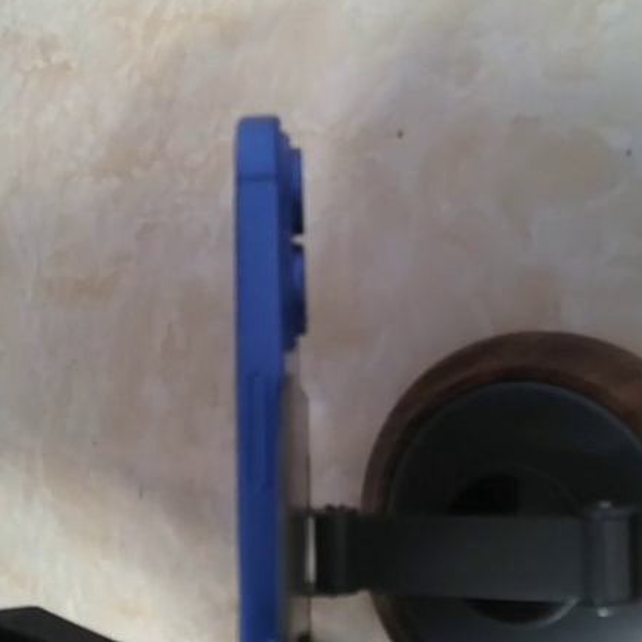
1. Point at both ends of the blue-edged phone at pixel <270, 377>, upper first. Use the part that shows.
<271, 118> and <269, 641>
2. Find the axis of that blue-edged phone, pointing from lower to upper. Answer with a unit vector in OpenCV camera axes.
x=-0.01, y=-0.99, z=0.17
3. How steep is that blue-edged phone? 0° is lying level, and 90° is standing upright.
3°
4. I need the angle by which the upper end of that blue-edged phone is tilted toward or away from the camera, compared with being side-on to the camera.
Away by 6°
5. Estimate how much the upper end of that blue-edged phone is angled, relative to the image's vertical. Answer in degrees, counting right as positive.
0
